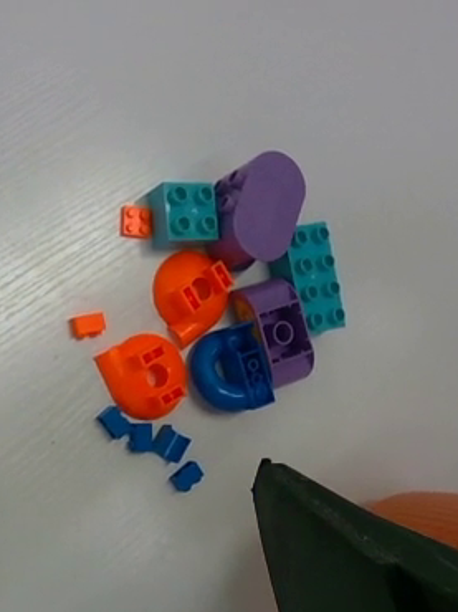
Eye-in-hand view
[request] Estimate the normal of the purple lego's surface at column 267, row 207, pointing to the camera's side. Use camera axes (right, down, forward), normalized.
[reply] [0.52, -0.15, -0.84]
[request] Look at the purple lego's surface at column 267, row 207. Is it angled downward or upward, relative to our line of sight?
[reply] up
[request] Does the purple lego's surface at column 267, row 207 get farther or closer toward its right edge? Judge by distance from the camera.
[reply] farther
